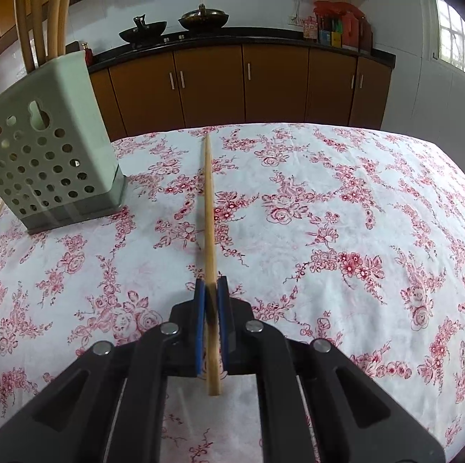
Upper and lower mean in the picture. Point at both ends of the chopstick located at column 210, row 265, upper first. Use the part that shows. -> column 207, row 134 and column 214, row 395
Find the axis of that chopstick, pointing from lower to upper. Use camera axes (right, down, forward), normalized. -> (-0.09, -0.75, 0.65)
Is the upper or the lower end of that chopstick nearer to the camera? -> lower
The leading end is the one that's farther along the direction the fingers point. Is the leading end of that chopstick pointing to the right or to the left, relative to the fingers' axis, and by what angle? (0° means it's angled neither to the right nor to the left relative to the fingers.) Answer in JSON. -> {"direction": "left", "degrees": 2}
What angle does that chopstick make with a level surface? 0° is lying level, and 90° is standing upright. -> 1 degree
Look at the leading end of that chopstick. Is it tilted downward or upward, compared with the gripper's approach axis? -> up
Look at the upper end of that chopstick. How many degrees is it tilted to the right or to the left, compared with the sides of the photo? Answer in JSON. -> {"direction": "left", "degrees": 2}
